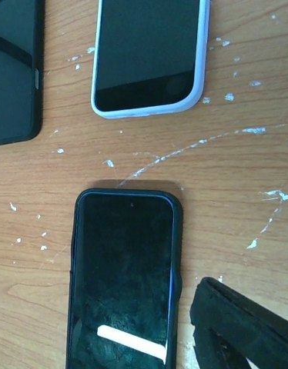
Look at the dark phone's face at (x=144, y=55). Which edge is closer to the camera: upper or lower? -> The lower edge.
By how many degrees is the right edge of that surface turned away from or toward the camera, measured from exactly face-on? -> 26° toward the camera.
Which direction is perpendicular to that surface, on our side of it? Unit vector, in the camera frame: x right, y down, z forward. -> x=-0.38, y=-0.08, z=-0.92
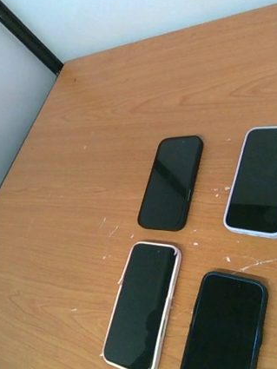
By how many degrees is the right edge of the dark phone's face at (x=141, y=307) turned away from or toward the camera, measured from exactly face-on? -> 33° toward the camera.
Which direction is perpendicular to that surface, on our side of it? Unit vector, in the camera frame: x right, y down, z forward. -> x=-0.54, y=-0.45, z=-0.71
